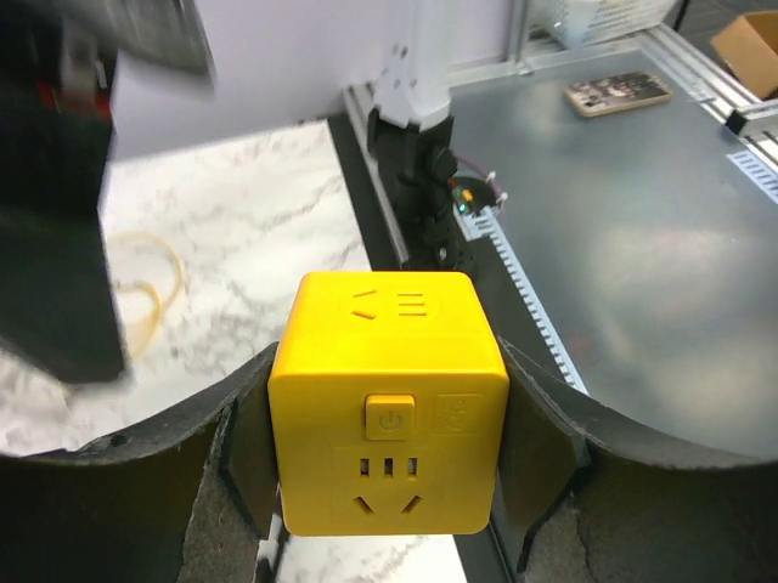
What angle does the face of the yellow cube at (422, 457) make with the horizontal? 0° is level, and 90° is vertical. 59 degrees
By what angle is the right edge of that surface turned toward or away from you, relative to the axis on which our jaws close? Away by 3 degrees
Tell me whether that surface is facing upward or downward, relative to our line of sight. Down
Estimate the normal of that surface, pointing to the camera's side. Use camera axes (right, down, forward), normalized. x=0.04, y=0.40, z=-0.92
